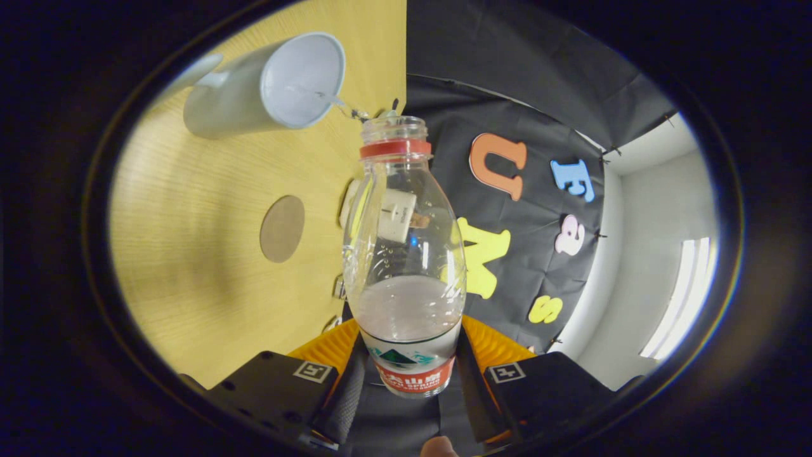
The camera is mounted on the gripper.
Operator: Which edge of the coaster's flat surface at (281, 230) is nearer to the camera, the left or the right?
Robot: the left edge
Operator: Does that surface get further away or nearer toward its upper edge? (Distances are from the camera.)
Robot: nearer
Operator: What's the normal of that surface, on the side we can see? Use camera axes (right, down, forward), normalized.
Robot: x=0.99, y=0.15, z=-0.08
